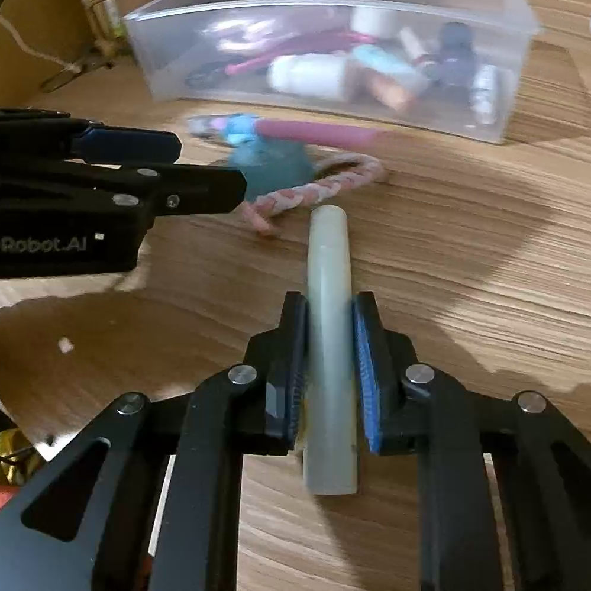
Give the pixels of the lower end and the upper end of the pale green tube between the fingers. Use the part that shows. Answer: (331,495) and (331,204)
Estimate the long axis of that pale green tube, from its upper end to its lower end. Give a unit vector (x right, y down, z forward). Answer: x=-0.05, y=0.90, z=-0.44
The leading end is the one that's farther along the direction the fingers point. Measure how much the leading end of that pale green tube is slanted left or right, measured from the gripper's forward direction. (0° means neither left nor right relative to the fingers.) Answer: right by 1 degree
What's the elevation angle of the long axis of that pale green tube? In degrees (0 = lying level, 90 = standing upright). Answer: 3 degrees
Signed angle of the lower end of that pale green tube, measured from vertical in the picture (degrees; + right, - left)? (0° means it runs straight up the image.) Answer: 0
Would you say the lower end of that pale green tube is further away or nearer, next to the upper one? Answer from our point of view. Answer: nearer
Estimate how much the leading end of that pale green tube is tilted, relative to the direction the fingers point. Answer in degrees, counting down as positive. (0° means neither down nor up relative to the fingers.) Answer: -36
